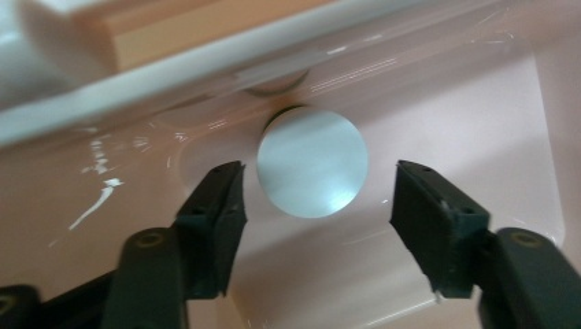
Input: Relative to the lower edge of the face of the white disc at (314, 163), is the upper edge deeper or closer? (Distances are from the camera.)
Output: Closer.
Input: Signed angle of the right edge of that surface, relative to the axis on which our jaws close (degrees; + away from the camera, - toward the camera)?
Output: 4
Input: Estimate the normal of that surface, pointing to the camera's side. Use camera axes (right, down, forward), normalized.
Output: [0.07, 0.17, -0.98]
